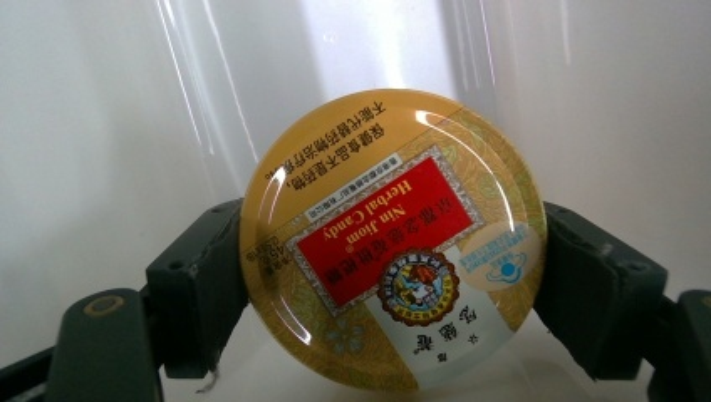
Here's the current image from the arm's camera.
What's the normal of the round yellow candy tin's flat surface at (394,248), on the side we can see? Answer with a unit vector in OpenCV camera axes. [-0.02, 0.13, -0.99]
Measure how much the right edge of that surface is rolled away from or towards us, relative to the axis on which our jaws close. Towards us by 2°.
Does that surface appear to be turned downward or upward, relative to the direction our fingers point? Upward.
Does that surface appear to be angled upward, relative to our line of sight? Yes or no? No.
